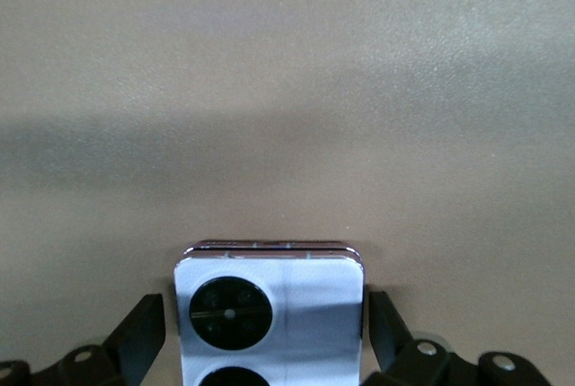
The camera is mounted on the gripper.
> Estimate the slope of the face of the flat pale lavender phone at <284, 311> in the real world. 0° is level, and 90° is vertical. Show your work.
Normal (right, down, forward): (0.00, 0.24, -0.97)
Up: (-0.02, 0.25, -0.97)
Result: 1°.
